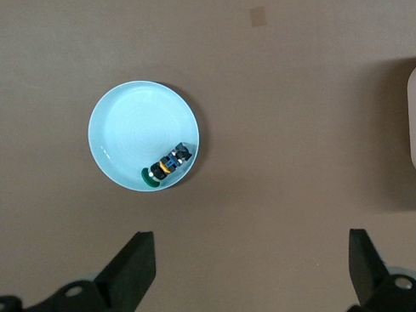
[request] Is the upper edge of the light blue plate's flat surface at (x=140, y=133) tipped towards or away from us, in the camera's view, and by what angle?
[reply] 10 degrees towards
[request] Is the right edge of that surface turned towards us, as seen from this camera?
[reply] yes
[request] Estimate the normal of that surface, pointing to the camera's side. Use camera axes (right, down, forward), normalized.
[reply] [-0.23, 0.23, -0.95]
